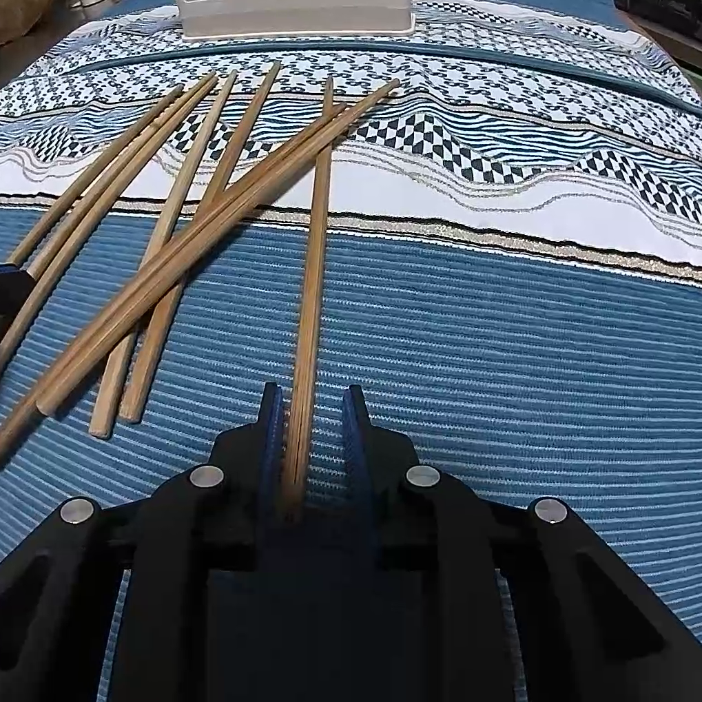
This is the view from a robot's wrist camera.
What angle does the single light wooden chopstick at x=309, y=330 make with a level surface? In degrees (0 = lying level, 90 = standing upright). 0°
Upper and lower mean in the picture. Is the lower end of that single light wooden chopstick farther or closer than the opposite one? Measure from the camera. Closer
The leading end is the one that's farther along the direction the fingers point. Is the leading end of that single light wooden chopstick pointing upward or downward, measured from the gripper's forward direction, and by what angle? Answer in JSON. {"direction": "up", "degrees": 42}
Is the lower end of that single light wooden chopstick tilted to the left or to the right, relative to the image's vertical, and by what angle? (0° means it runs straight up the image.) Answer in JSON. {"direction": "left", "degrees": 5}
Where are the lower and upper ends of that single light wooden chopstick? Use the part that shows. x=292, y=513 and x=324, y=147
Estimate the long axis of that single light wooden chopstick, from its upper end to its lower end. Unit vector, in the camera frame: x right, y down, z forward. x=-0.03, y=0.91, z=-0.42
